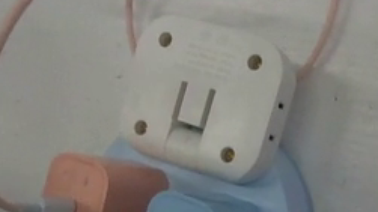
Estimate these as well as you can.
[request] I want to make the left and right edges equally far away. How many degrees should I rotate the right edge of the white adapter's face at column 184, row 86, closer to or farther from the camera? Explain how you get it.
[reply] Normal (right, down, forward): [-0.50, -0.18, -0.85]
Result: turn it farther from the camera by 31 deg
